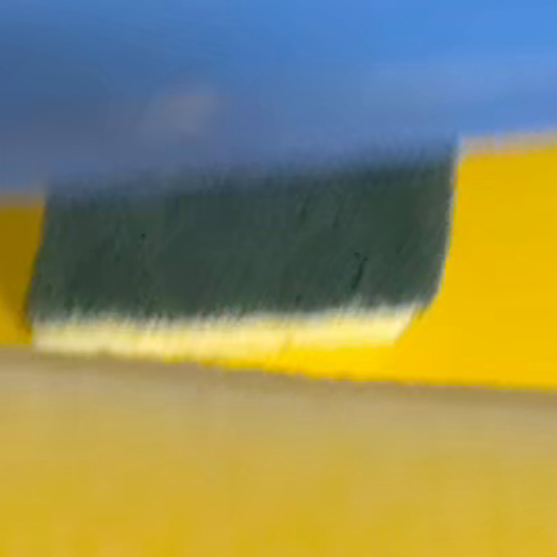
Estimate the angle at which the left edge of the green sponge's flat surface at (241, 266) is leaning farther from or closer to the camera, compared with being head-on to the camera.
Closer to the camera by 9 degrees.
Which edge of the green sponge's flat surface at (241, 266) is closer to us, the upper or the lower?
The lower edge.
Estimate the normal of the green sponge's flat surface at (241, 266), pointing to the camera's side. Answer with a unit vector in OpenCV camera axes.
(0.18, -0.22, -0.96)
